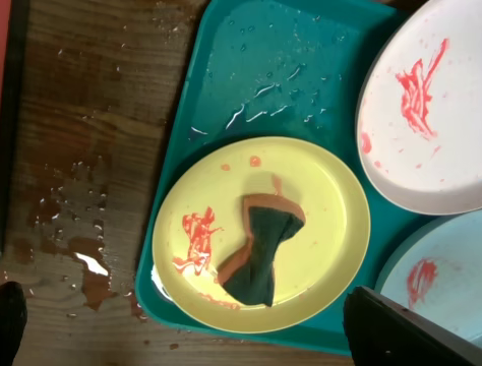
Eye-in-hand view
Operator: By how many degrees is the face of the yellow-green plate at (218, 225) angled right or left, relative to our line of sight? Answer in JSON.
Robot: {"direction": "right", "degrees": 9}
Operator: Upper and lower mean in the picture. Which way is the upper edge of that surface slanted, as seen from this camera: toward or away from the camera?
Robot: toward
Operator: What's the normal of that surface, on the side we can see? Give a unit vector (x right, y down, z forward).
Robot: [0.21, 0.32, -0.92]
